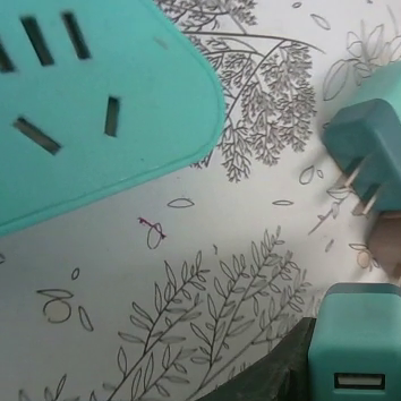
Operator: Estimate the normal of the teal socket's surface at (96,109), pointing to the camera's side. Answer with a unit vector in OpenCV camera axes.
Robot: (0.46, 0.00, -0.89)
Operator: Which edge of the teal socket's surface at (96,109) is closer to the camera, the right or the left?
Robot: The left edge
